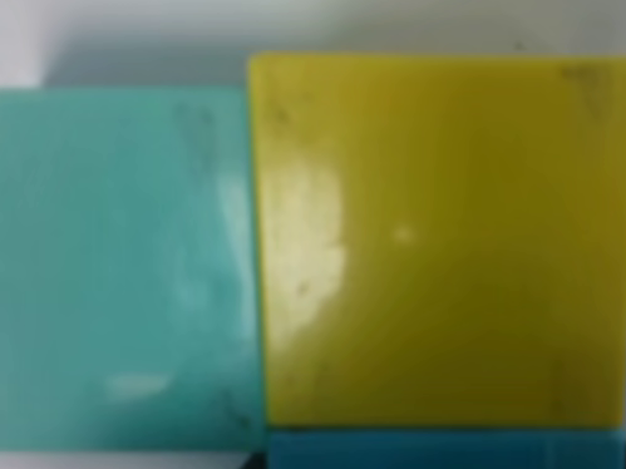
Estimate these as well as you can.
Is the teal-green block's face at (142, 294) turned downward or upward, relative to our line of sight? down
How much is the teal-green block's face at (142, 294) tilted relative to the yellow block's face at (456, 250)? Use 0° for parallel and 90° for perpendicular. 12°
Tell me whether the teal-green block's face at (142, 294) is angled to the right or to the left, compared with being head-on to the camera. left
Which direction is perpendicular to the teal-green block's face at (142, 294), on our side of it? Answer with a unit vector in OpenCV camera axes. x=-0.31, y=0.16, z=-0.94
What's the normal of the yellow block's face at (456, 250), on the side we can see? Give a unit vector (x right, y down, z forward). x=-0.11, y=0.16, z=-0.98
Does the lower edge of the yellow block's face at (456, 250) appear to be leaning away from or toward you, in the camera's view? away
